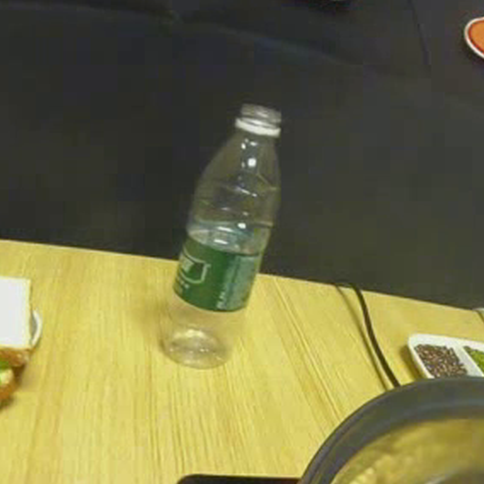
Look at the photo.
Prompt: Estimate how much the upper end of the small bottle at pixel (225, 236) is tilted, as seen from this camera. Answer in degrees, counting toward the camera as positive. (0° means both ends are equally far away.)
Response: 17

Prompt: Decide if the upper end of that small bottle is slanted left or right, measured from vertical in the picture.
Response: Right.

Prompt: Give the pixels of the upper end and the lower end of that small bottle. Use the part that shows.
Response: (255, 106) and (195, 367)

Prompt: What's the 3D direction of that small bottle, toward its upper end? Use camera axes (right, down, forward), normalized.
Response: [0.21, -0.94, -0.27]

